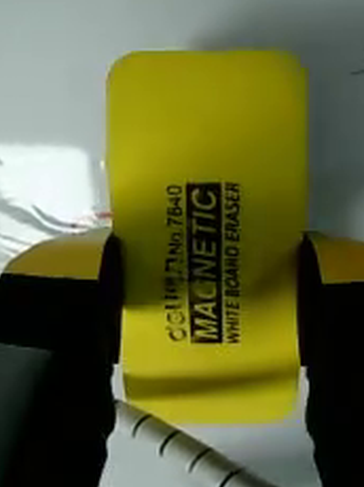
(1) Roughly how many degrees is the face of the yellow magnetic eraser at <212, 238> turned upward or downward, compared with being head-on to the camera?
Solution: 16 degrees downward.
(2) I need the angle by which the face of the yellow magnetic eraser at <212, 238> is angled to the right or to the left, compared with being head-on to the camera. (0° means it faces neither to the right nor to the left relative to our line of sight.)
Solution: 1 degree to the left.
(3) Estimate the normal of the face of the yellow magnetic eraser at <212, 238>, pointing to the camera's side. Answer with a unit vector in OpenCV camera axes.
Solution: x=-0.09, y=0.29, z=-0.95
